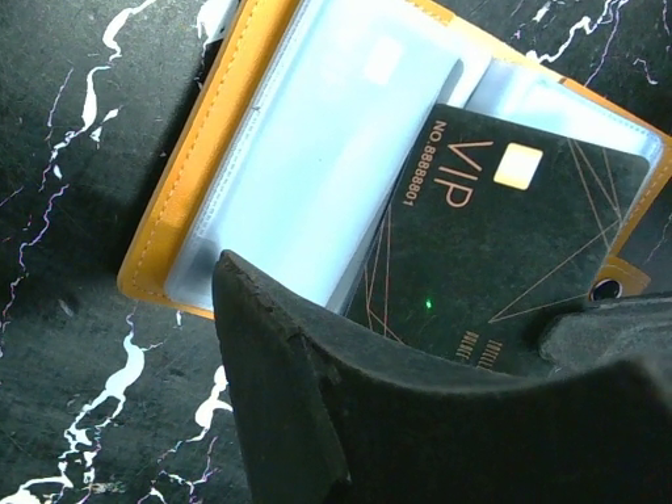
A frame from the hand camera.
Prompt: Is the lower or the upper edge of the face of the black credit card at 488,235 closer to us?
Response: upper

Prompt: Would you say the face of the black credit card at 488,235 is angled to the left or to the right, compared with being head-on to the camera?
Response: right

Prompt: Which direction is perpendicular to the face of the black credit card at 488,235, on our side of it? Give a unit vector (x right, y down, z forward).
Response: [0.09, 0.23, -0.97]

